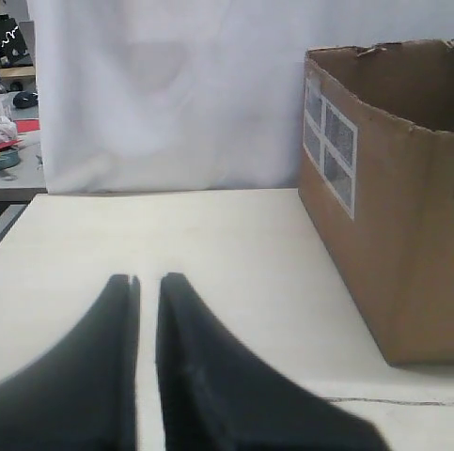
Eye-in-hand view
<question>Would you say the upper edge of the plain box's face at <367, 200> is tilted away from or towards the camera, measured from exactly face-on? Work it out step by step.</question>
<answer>Normal (right, down, forward): x=-0.99, y=0.08, z=-0.07
Result: towards</answer>
